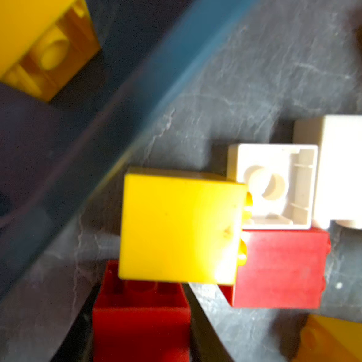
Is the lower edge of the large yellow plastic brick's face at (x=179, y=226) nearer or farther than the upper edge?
farther
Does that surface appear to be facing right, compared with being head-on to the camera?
yes
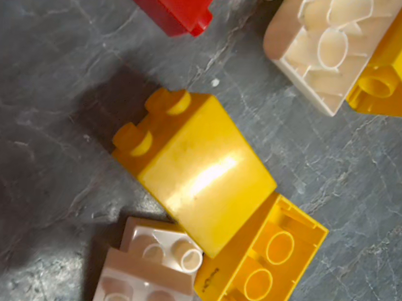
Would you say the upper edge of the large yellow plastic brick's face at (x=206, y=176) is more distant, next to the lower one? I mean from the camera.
no
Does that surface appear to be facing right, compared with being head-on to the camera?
yes
